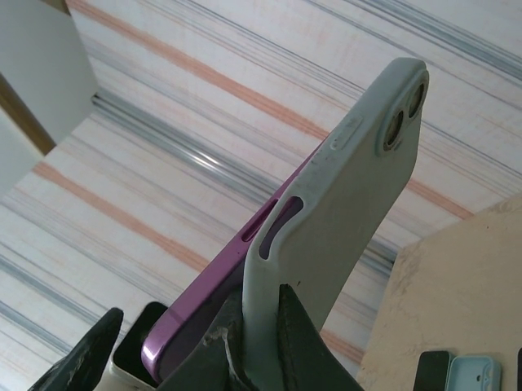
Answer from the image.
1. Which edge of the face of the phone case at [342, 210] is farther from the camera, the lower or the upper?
lower
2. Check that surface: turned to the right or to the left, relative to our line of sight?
right
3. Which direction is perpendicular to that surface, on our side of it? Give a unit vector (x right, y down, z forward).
x=0.73, y=0.34, z=-0.59
